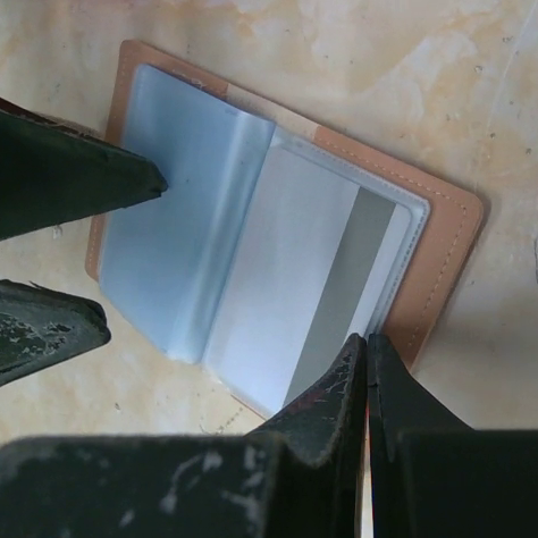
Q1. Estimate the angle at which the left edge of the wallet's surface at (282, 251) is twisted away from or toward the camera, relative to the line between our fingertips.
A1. 26 degrees away

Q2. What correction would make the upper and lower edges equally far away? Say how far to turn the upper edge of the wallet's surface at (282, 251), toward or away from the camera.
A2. turn it 5 degrees away from the camera

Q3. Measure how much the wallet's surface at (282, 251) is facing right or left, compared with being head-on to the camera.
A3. 37 degrees left

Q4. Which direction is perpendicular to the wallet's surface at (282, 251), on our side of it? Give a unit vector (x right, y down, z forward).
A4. [-0.63, 0.10, -0.77]

